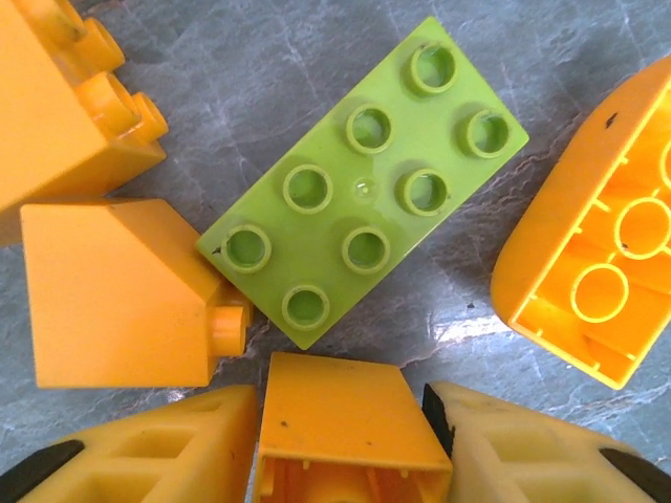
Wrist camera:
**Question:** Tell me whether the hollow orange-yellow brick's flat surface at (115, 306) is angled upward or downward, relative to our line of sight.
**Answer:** down

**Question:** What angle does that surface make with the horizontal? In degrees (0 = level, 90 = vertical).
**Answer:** 3 degrees

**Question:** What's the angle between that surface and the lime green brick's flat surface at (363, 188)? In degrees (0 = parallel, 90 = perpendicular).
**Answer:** 3 degrees

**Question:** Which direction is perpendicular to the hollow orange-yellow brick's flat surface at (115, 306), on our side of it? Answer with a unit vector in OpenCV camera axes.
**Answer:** x=0.14, y=0.15, z=-0.98

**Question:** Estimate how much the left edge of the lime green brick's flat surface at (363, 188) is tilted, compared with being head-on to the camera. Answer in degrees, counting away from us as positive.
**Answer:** -9

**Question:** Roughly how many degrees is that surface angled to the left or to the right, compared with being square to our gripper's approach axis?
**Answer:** right by 6 degrees

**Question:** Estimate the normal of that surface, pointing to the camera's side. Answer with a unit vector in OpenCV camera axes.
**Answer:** x=0.09, y=0.17, z=-0.98

